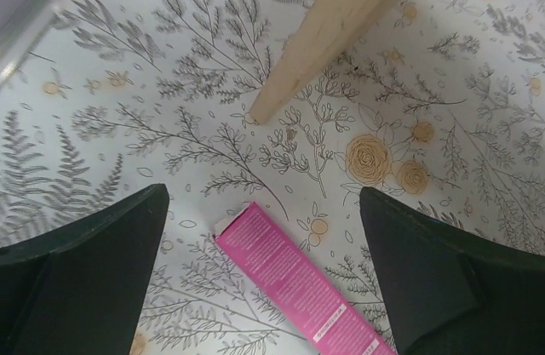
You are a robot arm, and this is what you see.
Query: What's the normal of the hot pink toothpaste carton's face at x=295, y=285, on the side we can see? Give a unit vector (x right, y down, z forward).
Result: x=0.19, y=-0.07, z=-0.98
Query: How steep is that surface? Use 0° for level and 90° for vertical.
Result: 2 degrees
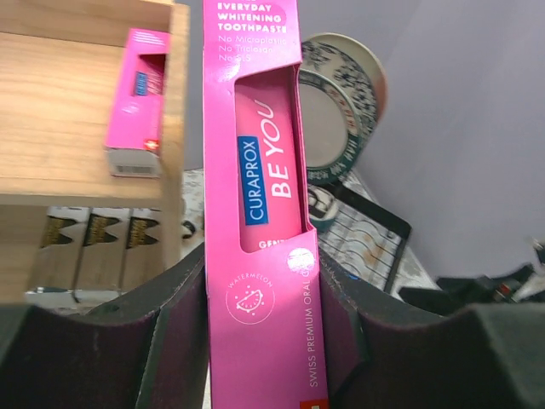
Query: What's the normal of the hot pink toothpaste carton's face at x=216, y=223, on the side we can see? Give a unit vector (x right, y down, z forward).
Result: x=0.17, y=-0.21, z=-0.96
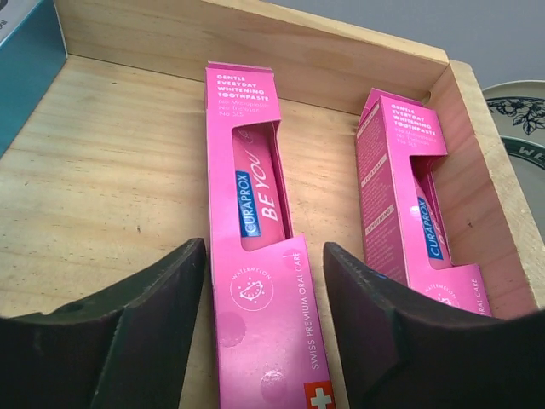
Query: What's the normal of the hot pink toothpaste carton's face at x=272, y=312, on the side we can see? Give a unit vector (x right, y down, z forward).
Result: x=0.24, y=-0.48, z=-0.85
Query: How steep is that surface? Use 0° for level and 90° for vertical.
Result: 2 degrees
